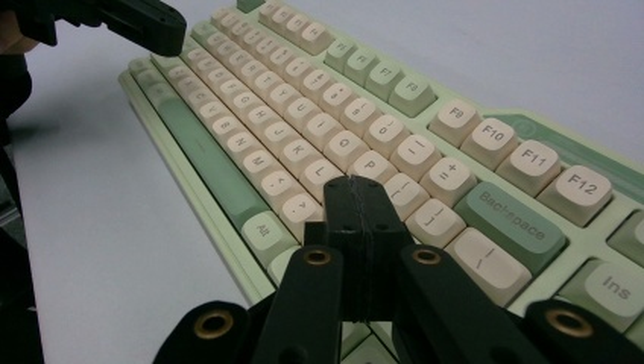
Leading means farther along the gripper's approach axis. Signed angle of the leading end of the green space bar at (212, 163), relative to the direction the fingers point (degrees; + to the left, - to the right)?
40
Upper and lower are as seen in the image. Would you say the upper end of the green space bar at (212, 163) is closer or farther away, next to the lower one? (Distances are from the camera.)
Farther away.
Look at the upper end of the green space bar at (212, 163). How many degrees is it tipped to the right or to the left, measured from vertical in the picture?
Left by 37°.
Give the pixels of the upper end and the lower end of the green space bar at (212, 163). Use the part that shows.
(166, 101) and (254, 220)
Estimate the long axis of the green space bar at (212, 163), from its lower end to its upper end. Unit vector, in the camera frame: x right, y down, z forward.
(-0.60, -0.59, 0.55)
